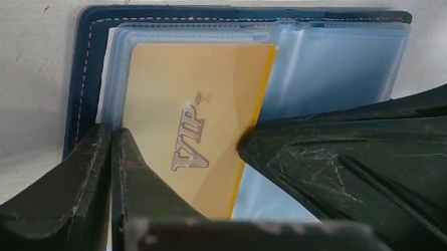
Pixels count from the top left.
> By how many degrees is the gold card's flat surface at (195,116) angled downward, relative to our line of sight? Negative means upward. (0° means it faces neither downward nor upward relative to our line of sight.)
31
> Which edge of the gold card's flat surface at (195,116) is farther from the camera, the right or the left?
right
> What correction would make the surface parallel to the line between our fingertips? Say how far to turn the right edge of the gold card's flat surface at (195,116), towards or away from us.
turn it towards us by 20 degrees
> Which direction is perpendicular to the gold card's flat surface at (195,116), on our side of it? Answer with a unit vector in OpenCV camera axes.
[0.50, 0.47, -0.72]
